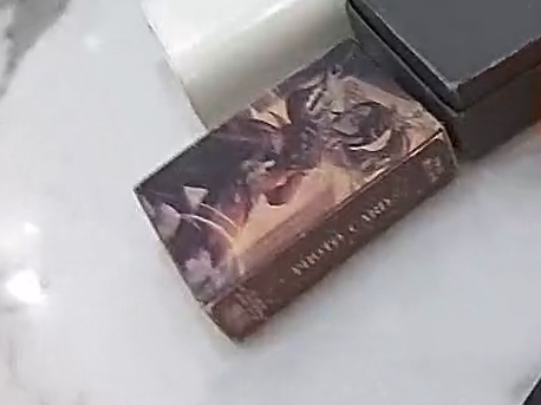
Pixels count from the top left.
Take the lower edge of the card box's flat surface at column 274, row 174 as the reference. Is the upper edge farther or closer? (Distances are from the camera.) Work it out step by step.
Normal (right, down, forward): x=-0.35, y=-0.54, z=-0.77
Result: farther

